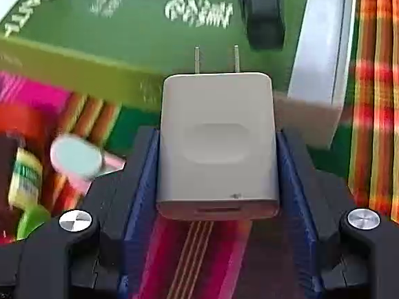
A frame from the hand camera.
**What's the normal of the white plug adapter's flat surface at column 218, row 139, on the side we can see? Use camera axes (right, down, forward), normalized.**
[-0.10, -0.38, -0.92]

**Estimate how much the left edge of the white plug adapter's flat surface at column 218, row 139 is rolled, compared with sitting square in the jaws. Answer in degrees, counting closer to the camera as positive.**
-5

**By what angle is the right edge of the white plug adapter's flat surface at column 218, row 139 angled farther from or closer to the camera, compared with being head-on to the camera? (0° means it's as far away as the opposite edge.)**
4 degrees closer

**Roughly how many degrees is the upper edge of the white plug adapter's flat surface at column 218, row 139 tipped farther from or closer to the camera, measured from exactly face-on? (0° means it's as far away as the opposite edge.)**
24 degrees farther

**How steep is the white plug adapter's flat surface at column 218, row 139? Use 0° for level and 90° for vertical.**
6 degrees

